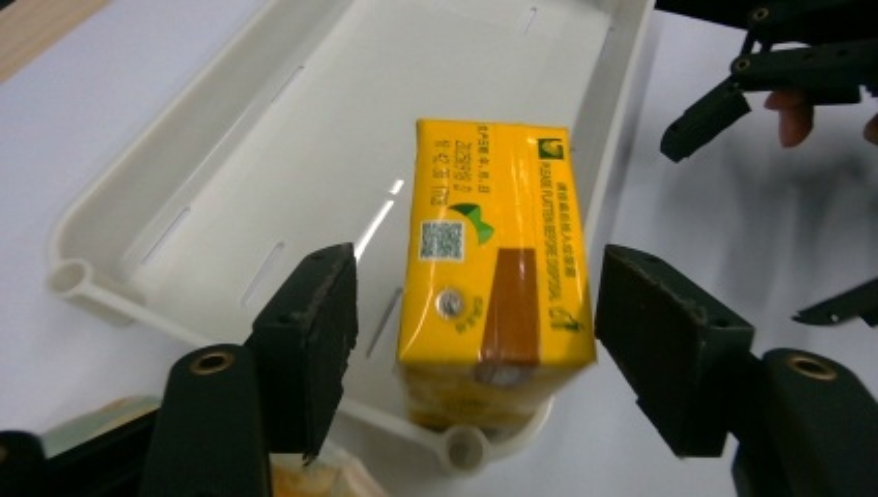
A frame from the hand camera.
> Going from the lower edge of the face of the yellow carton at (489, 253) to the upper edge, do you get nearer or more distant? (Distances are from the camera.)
more distant
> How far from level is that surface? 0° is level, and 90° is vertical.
2°
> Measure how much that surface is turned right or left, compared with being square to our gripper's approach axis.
3° right
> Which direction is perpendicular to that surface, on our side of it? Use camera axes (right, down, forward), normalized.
(0.04, -0.44, -0.89)
